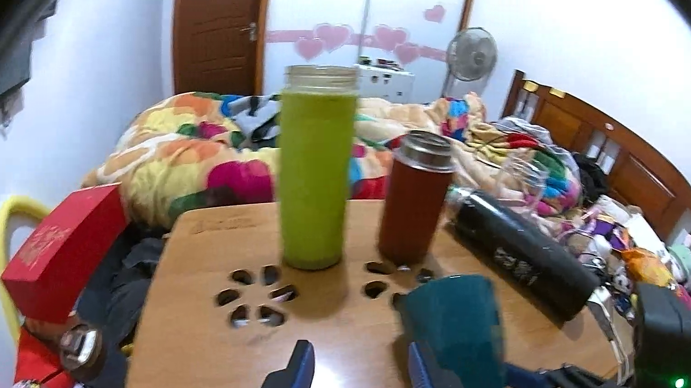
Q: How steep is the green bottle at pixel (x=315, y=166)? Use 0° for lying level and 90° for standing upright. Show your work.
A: Ends: upper (x=319, y=65); lower (x=315, y=269)
Axis, lower to upper (right, down, forward): x=0.06, y=-0.88, z=-0.47
Up: x=0.09, y=-0.87, z=-0.48
Result: 88 deg.
